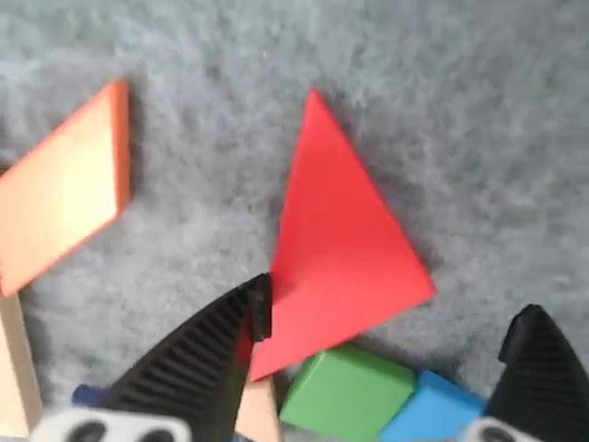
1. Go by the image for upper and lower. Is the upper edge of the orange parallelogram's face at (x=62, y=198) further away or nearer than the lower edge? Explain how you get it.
Normal (right, down, forward): [-0.05, 0.42, -0.90]
Result: nearer
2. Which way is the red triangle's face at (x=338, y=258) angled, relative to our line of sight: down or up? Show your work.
Normal (right, down, forward): [-0.13, 0.39, -0.91]
Result: down
